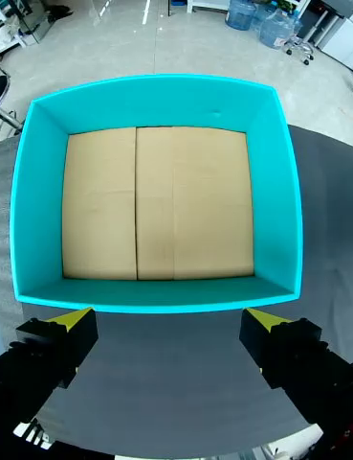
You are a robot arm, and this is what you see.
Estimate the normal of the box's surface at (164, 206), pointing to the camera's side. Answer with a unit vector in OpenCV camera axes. (0.05, -0.03, -1.00)
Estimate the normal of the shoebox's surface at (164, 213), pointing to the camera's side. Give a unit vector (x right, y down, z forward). (0.05, -0.03, -1.00)
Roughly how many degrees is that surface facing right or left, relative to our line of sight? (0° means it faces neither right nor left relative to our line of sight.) 0°
